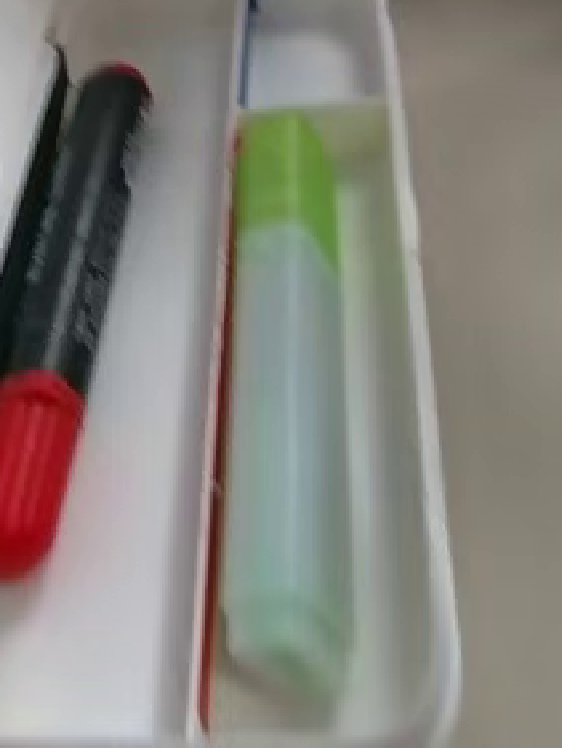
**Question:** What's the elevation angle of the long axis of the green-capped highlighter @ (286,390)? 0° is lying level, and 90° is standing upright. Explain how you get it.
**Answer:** Ends: upper (290,113); lower (281,704)
Axis, lower to upper (right, down, forward): x=0.02, y=-0.88, z=0.47
Up: x=-0.06, y=-0.53, z=-0.85
Result: 4°

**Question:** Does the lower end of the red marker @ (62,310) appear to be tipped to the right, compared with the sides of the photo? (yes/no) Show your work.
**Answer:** Ends: lower (1,579); upper (119,65)
Result: No

